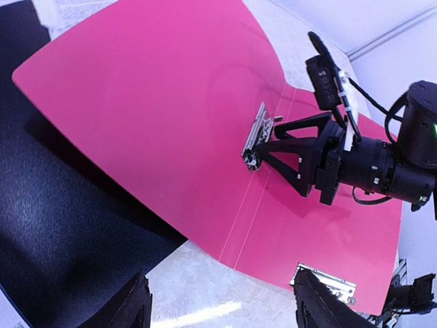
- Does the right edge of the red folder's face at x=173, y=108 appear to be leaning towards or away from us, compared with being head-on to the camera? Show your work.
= Normal (right, down, forward): x=0.77, y=-0.04, z=-0.64
Result: Away from us.
